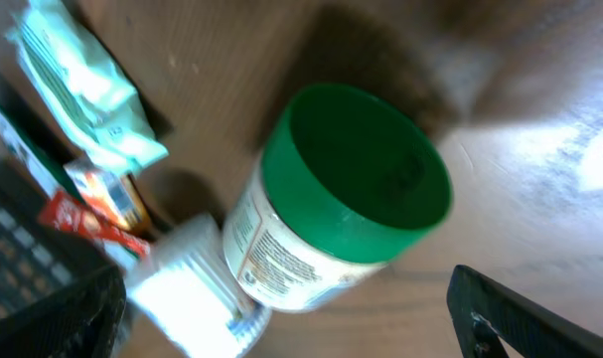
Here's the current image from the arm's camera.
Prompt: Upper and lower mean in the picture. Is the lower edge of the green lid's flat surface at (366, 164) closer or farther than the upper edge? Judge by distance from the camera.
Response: closer

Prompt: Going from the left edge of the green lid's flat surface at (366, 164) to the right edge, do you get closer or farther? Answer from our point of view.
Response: farther

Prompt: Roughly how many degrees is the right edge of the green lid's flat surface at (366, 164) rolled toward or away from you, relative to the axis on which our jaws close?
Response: away from me by 20 degrees

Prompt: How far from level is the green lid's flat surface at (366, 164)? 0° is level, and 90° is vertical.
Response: 84 degrees

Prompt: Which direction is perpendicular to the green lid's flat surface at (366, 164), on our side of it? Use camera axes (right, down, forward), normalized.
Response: (0.39, -0.50, -0.77)

